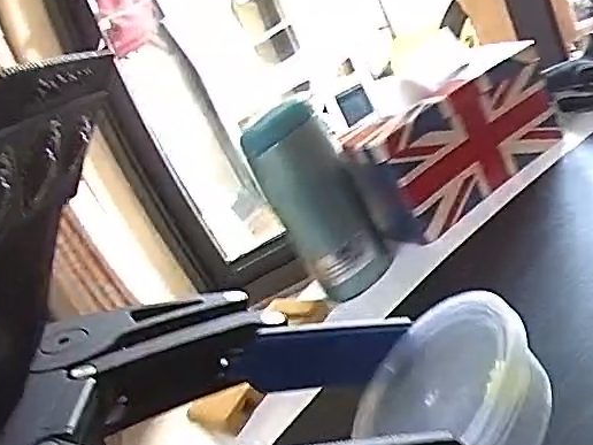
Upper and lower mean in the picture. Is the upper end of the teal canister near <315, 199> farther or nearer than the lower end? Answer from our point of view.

nearer

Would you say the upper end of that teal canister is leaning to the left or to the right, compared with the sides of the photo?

left

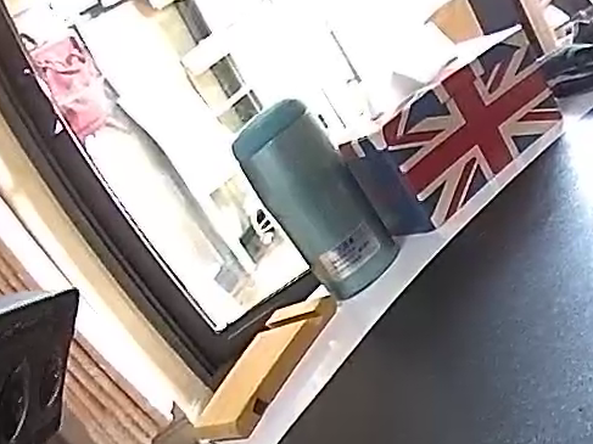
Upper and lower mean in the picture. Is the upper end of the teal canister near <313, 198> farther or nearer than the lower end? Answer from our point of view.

nearer

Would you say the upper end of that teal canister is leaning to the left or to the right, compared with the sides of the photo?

left

